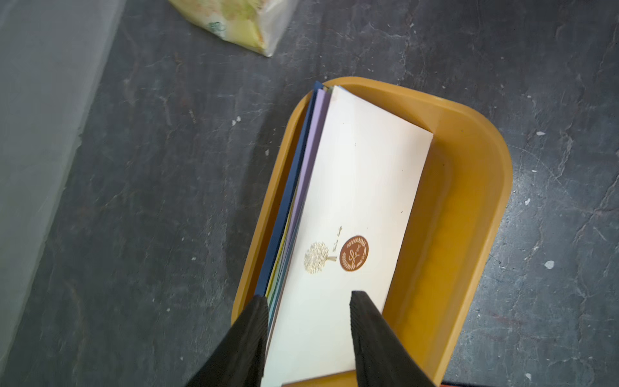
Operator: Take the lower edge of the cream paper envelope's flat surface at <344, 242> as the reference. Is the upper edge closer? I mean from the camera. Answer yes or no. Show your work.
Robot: Normal (right, down, forward): [0.40, 0.19, -0.90]
Result: Yes.
